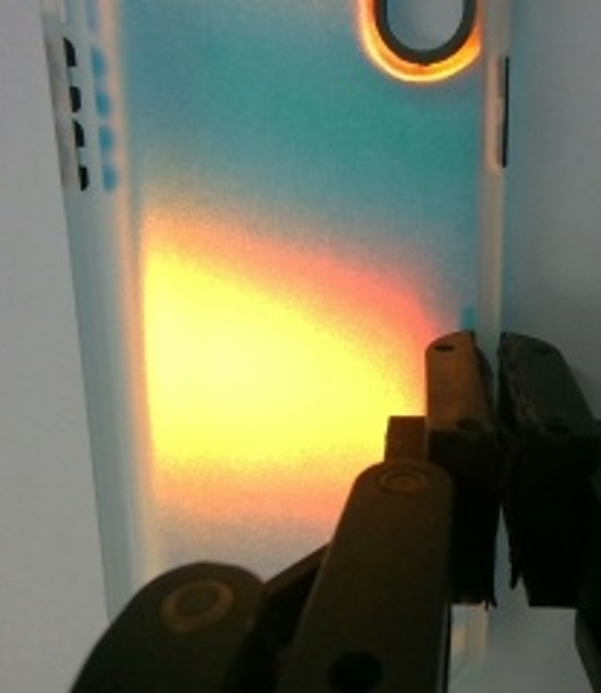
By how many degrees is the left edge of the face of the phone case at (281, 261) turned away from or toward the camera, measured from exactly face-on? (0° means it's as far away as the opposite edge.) Away by 23°.
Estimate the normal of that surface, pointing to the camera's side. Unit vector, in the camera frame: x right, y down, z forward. (-0.37, 0.24, -0.90)
